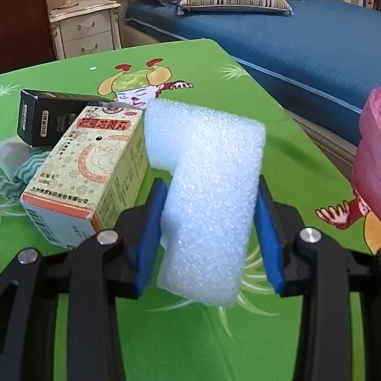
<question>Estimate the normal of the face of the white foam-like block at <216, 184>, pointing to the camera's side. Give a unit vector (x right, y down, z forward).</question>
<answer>[-0.14, -0.43, -0.89]</answer>
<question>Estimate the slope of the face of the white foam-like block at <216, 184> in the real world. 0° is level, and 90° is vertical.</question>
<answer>16 degrees</answer>
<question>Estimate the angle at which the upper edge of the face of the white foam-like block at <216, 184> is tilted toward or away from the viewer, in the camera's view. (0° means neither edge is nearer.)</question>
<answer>away from the viewer by 27 degrees</answer>
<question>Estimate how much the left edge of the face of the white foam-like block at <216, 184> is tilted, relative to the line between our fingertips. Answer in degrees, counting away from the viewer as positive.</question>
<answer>5</answer>
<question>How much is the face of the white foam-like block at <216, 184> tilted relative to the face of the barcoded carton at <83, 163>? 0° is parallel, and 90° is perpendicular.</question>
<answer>15 degrees</answer>
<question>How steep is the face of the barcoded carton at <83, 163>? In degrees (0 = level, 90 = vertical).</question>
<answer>2 degrees</answer>
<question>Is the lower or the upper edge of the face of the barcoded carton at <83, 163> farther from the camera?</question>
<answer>the upper edge</answer>
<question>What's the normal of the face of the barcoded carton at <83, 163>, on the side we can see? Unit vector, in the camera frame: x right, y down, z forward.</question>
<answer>[-0.04, -0.64, -0.77]</answer>
